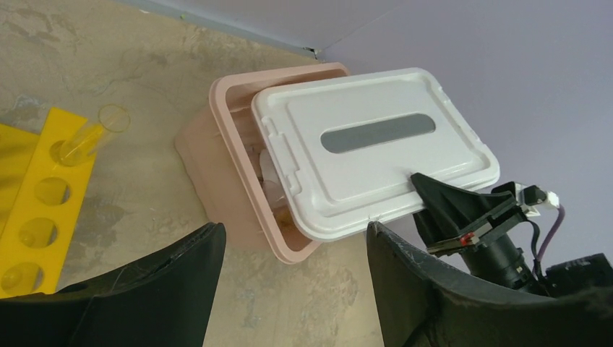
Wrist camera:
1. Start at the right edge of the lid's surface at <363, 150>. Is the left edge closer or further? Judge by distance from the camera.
Closer
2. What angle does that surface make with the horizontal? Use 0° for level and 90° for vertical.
40°
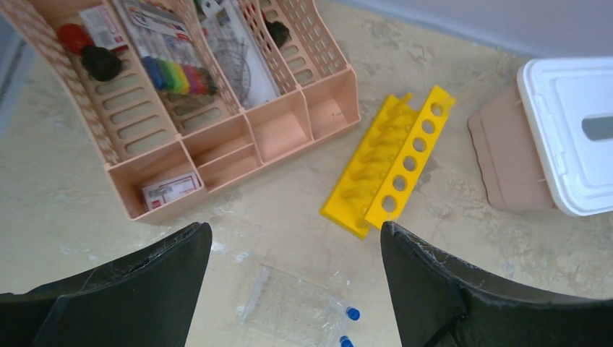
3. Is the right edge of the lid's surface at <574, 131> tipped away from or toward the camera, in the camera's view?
Away from the camera
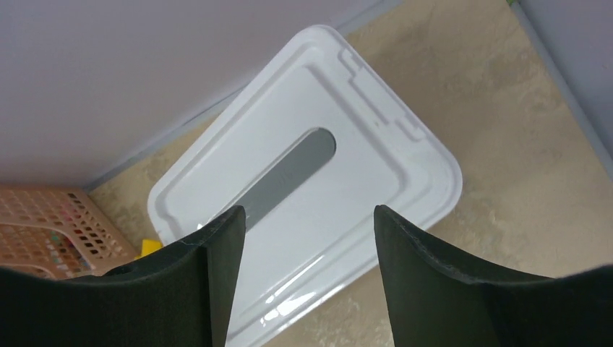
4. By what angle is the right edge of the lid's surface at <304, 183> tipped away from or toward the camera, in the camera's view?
26° toward the camera
